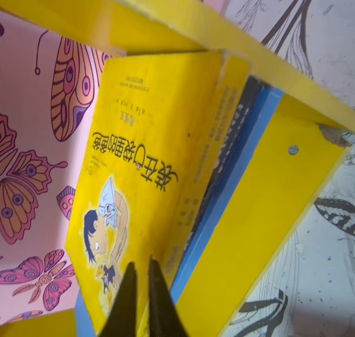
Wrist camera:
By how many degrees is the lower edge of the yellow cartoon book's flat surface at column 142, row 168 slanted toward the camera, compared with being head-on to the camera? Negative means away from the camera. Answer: 6
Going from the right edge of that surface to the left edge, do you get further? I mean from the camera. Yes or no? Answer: yes
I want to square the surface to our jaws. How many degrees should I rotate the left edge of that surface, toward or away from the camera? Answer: turn it toward the camera by 55 deg
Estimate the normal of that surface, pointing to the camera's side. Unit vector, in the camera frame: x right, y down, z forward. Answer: [-0.69, -0.06, -0.72]
